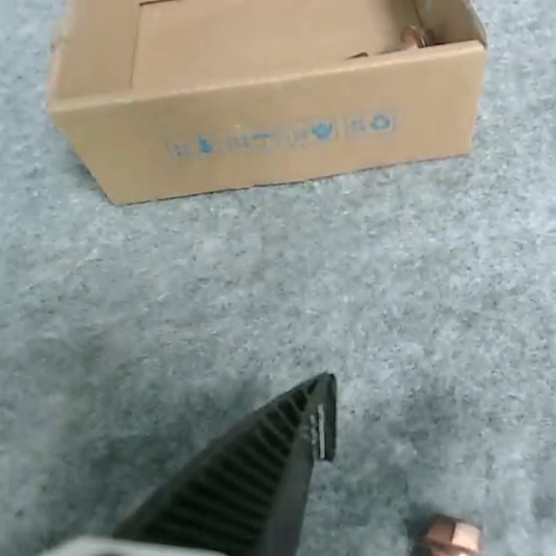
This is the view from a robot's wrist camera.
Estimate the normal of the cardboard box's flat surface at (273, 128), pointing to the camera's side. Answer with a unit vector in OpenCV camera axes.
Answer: (0.07, 0.82, -0.56)
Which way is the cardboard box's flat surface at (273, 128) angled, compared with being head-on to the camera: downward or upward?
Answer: Down.
